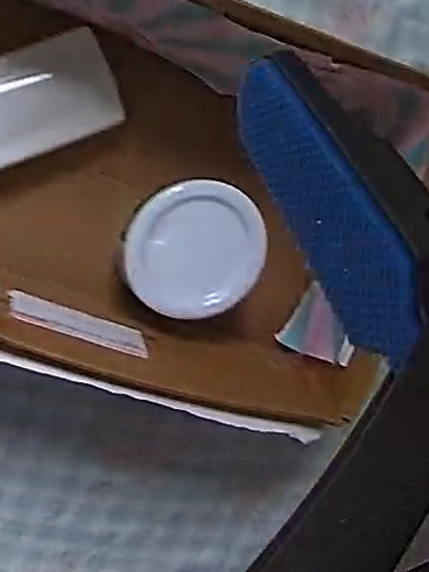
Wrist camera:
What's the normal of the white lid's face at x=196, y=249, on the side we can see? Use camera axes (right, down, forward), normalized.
[0.19, 0.18, -0.96]
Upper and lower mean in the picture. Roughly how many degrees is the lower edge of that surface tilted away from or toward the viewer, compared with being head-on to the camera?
away from the viewer by 8°
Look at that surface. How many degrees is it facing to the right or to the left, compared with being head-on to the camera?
to the right by 10°
